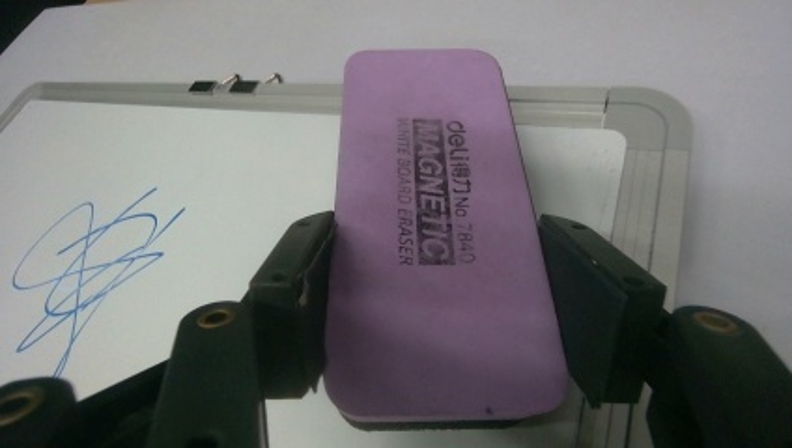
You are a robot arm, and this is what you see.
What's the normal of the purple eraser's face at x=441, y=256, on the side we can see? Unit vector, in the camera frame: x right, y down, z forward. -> [-0.03, -0.48, -0.88]
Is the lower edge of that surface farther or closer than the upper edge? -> closer
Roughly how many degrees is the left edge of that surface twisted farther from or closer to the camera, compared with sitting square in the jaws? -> farther by 2°
